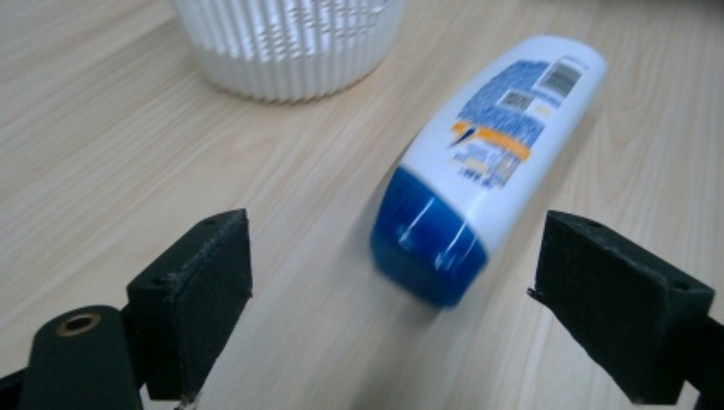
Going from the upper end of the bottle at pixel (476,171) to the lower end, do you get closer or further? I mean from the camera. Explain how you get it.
Ends: lower (403,287); upper (563,34)
Axis, upper to lower (right, down, forward): (-0.56, 0.71, -0.43)
Result: closer
